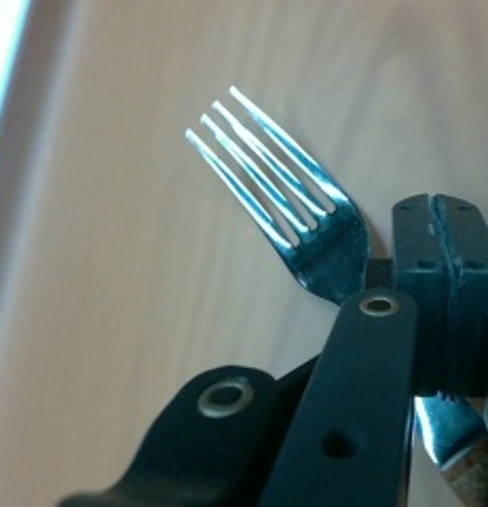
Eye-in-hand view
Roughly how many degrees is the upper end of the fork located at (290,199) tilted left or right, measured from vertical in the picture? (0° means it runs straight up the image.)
Left by 38°
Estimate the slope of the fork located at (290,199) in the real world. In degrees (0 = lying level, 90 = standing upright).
1°
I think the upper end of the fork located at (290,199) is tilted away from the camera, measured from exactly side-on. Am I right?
Yes
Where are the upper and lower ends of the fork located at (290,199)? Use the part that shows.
(212,99) and (359,289)
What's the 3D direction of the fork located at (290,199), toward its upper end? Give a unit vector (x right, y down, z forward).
(-0.46, -0.72, 0.52)
